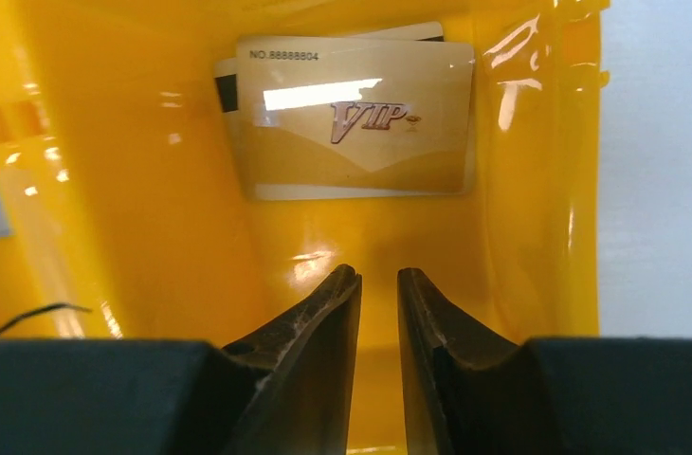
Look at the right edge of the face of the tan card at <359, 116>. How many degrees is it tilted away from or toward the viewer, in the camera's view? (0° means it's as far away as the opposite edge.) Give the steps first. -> Normal (right, down, forward): [-0.12, 0.26, -0.96]
Result: 5 degrees toward.
